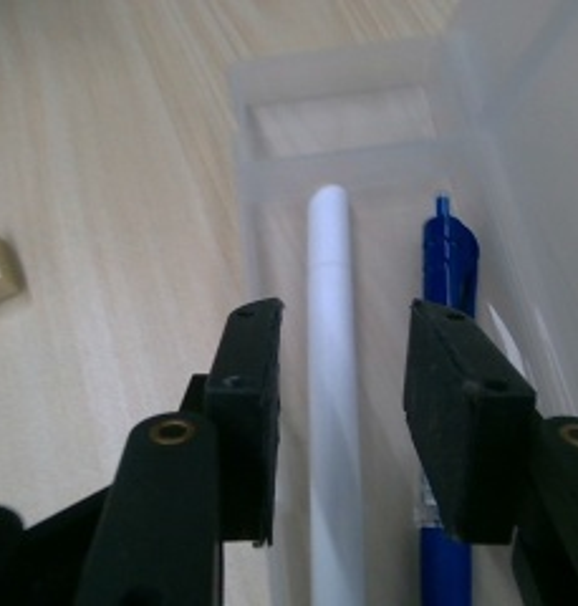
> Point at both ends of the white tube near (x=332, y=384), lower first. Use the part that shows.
(x=338, y=605) and (x=327, y=185)
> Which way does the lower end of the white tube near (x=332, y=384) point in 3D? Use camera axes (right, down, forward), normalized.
(0.00, 0.92, -0.38)
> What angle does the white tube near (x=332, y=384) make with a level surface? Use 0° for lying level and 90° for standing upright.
1°.
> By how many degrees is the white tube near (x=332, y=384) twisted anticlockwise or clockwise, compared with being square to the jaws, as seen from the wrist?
0°.
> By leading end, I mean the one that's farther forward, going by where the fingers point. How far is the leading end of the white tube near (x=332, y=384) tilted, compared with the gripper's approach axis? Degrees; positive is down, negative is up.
-51
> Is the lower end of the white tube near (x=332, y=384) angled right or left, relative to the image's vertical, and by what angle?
2° right.
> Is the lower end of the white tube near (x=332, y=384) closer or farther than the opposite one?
Closer.
